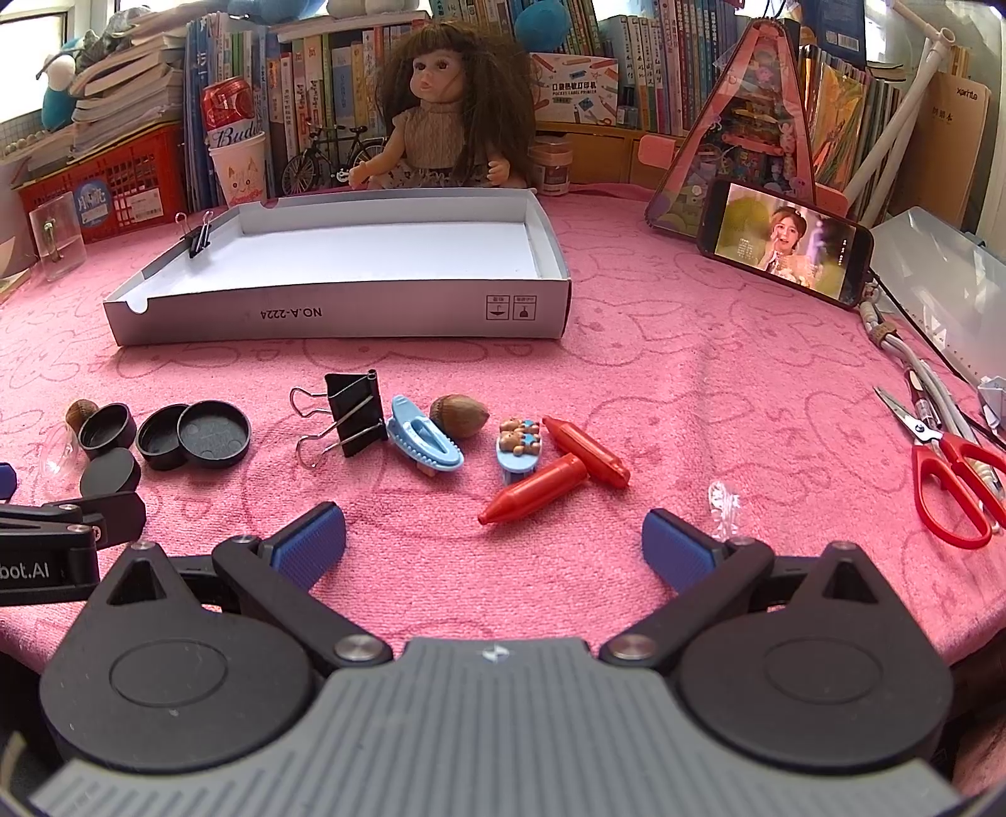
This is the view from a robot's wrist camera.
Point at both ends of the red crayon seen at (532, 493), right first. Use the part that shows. (585, 464) and (479, 521)
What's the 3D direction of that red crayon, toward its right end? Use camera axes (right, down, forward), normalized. x=0.84, y=-0.37, z=0.41
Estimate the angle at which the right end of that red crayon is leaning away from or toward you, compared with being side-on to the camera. away by 23°
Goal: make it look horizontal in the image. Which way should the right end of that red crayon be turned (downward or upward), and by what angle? turn it down by 28°
